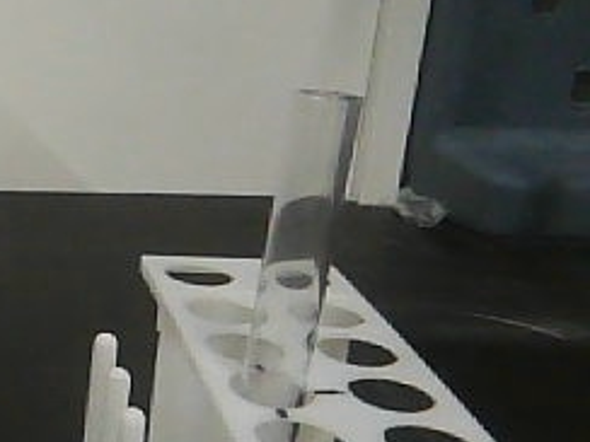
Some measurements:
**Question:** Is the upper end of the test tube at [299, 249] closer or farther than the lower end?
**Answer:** closer

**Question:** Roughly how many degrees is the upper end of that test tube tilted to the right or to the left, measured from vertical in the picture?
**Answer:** 11° to the right

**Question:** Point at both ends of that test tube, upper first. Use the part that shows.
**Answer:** [331, 91] and [268, 405]

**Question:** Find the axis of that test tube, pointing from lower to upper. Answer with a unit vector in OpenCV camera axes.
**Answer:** [0.16, -0.90, -0.41]

